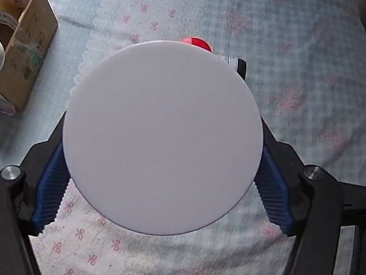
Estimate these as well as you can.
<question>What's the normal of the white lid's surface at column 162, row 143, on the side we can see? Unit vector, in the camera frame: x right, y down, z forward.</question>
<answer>[0.07, -0.08, -0.99]</answer>
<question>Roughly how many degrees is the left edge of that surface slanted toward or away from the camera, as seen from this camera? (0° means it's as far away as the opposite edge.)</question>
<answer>0°</answer>
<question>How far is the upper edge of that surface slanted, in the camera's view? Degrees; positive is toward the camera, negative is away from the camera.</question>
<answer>-3</answer>
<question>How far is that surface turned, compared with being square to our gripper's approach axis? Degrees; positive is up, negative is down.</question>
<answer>38</answer>
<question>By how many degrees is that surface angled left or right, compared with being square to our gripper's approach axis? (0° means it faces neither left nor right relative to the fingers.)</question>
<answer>1° left</answer>
